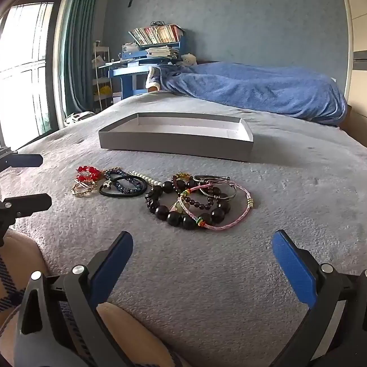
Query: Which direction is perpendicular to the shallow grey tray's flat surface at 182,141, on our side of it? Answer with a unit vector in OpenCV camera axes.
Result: x=-0.22, y=0.57, z=-0.79
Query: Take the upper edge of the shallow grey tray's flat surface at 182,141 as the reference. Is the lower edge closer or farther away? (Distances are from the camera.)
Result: Farther away.
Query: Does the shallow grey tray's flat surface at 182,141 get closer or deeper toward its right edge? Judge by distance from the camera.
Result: Closer.
